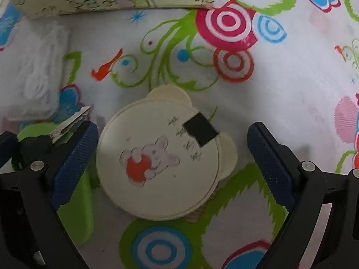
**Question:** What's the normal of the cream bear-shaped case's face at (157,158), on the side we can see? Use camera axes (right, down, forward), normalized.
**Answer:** x=-0.05, y=-0.16, z=-0.99

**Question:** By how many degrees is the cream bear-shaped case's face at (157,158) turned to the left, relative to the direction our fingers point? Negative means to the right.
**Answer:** 7

